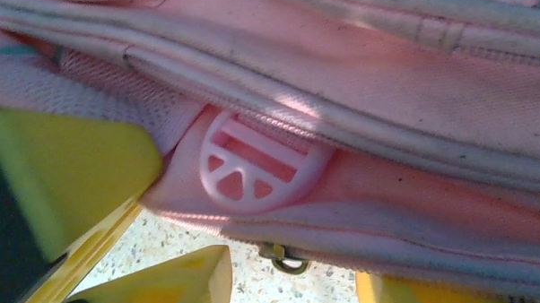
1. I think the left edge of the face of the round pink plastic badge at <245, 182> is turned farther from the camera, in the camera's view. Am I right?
Yes
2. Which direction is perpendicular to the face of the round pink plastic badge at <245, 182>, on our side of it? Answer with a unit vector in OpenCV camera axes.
x=-0.38, y=0.01, z=-0.92
